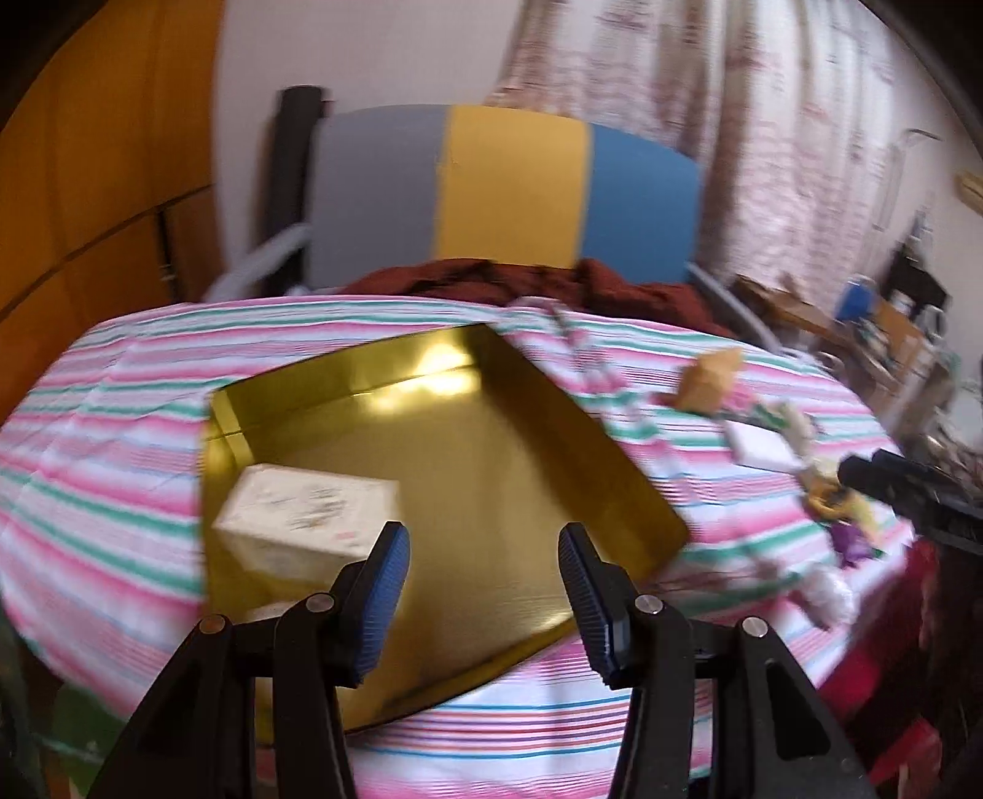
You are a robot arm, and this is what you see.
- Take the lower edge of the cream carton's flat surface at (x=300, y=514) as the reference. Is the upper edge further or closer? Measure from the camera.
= Further
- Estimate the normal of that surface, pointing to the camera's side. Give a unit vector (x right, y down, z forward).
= [0.08, -0.79, -0.60]
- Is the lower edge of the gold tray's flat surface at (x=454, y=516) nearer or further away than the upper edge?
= Nearer
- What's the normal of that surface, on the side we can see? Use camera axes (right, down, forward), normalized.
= [0.10, -0.77, -0.63]
